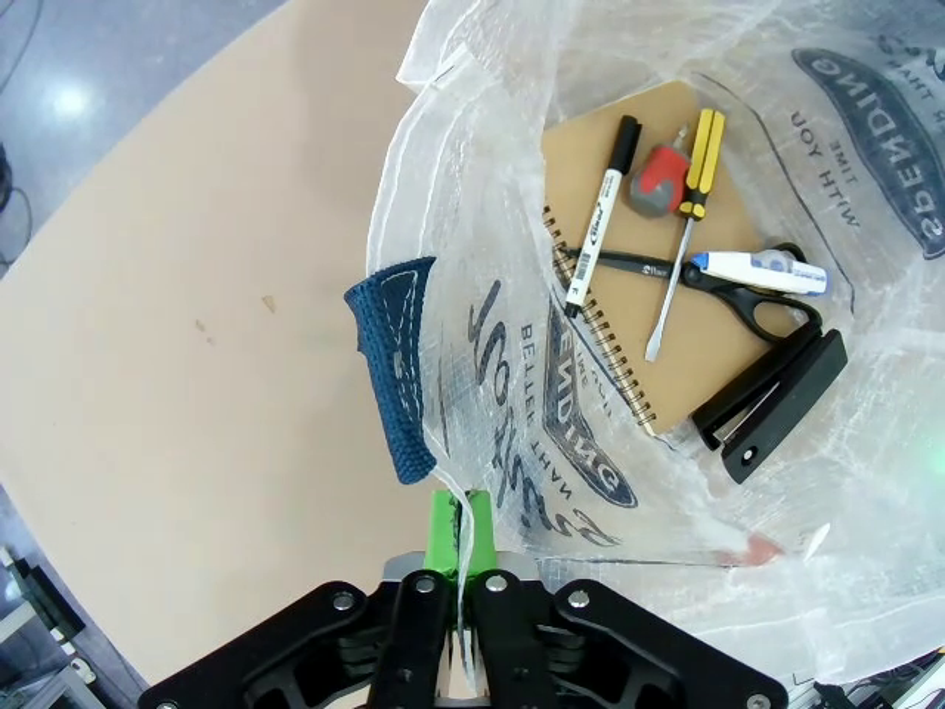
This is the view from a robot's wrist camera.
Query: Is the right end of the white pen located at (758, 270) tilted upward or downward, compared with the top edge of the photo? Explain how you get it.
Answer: Ends: right (827, 281); left (690, 261)
Result: Down
